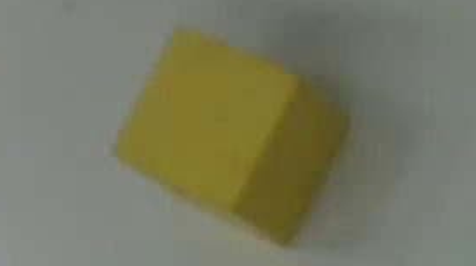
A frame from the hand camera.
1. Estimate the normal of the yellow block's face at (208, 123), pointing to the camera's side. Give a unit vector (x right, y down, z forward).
x=-0.38, y=-0.31, z=-0.87
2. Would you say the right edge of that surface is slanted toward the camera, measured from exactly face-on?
Yes
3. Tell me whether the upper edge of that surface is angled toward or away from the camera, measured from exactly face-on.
Away
